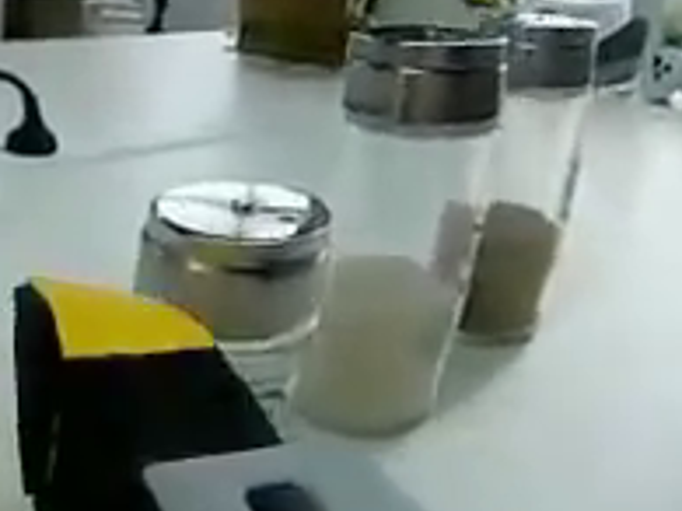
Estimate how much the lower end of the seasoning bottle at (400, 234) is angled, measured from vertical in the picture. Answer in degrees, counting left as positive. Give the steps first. Ends: lower (352, 433); upper (420, 30)
Result: 10
